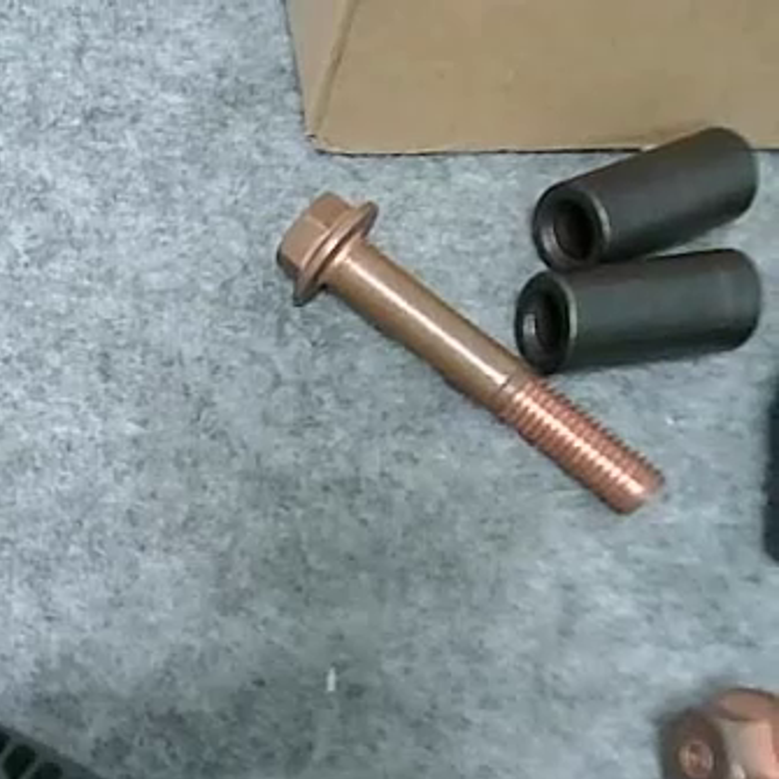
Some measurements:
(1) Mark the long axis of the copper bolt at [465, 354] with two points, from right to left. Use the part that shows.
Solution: [649, 498] and [294, 221]
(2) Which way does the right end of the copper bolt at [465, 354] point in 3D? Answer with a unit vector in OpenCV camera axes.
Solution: (0.76, 0.65, -0.09)
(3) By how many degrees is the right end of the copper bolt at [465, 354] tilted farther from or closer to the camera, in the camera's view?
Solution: 4° closer.
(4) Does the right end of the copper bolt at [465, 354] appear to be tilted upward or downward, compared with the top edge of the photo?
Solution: Down.
